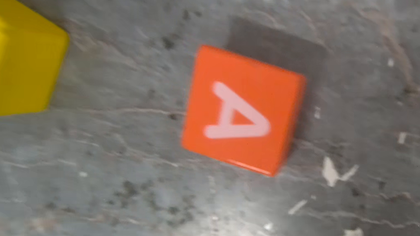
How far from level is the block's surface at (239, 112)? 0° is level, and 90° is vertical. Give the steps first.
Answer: Normal (right, down, forward): [-0.43, 0.09, -0.90]
Up: [-0.44, 0.11, -0.89]
Result: 1°.
